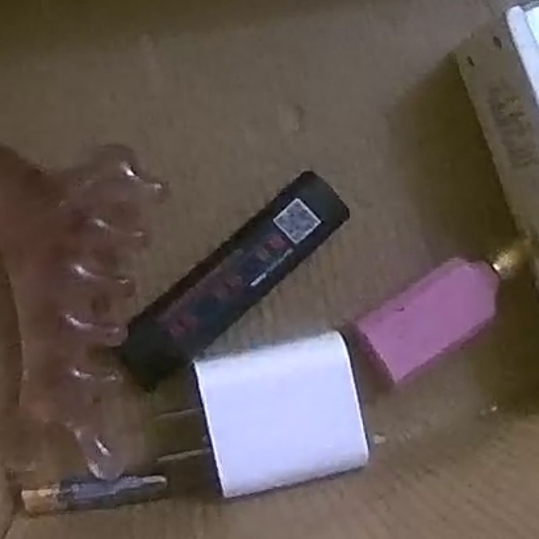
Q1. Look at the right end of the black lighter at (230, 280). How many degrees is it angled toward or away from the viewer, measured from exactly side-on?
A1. 4 degrees away from the viewer.

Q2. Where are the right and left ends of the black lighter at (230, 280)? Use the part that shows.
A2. (330, 186) and (126, 371)

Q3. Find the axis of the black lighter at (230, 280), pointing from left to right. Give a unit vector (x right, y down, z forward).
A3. (0.72, -0.69, 0.11)

